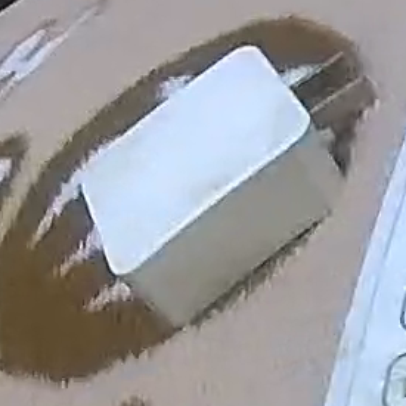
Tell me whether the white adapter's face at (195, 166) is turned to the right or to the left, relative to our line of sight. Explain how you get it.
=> Normal (right, down, forward): (-0.51, -0.61, -0.61)
Result: left
